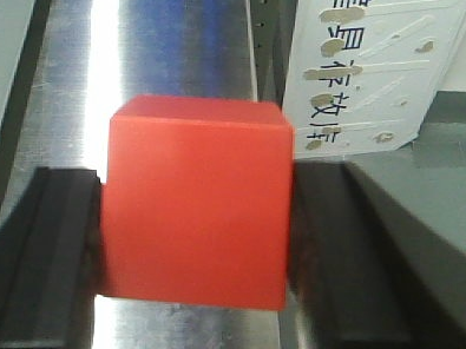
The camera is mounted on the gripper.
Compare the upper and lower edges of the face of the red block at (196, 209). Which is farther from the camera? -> The lower edge.
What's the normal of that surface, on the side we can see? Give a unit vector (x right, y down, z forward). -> x=0.02, y=0.27, z=-0.96
